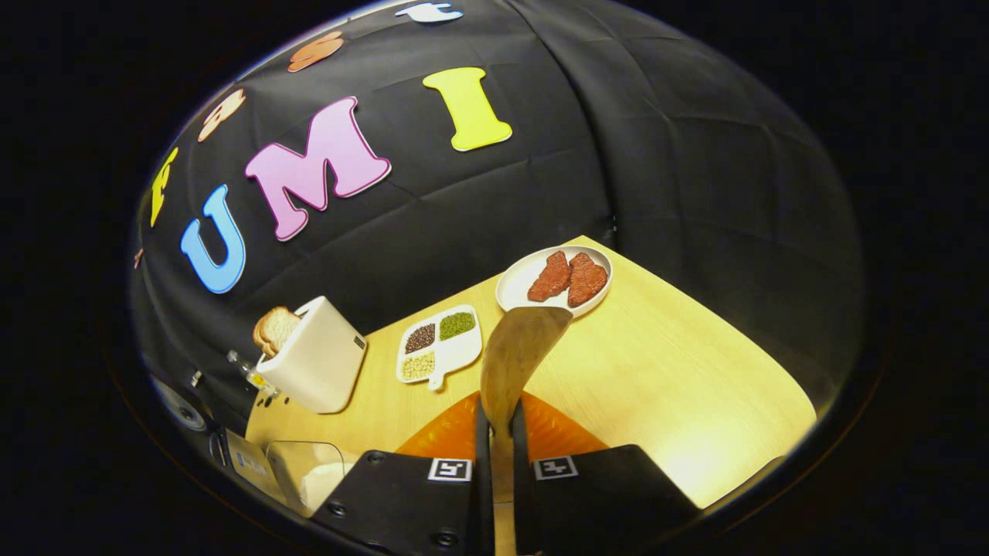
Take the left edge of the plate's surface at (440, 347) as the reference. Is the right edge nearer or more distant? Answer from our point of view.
nearer
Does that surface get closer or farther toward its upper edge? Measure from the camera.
farther
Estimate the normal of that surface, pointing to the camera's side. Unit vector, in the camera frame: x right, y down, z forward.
(-0.39, -0.79, -0.47)
